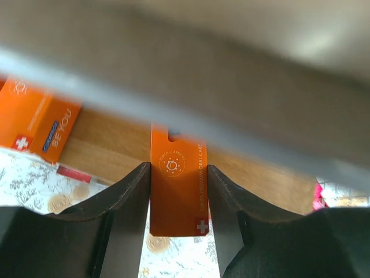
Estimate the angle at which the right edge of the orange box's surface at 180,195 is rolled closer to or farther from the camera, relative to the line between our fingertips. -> 2° closer.
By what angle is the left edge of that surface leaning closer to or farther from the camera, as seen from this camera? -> 2° farther.
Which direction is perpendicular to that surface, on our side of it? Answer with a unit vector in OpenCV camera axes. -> x=-0.01, y=-0.29, z=-0.96
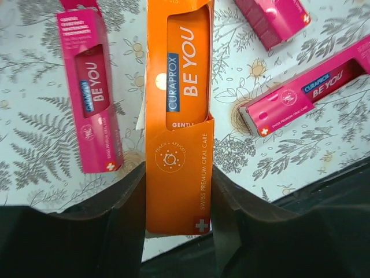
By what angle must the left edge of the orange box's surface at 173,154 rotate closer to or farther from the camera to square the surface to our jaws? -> Turn it 2° farther from the camera.
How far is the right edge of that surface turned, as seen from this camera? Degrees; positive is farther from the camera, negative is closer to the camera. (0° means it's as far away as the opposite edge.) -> 0
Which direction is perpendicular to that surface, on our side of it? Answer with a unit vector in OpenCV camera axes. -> x=0.04, y=0.03, z=-1.00
